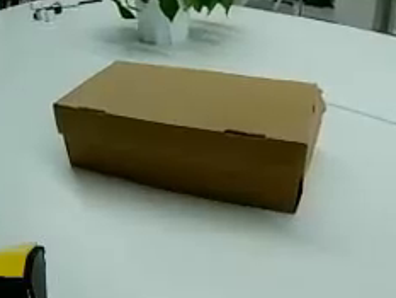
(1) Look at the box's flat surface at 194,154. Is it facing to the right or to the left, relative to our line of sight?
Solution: Left.
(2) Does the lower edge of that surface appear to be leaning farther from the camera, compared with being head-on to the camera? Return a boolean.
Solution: True
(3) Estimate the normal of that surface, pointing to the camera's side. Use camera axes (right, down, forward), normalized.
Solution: x=-0.34, y=0.55, z=-0.76
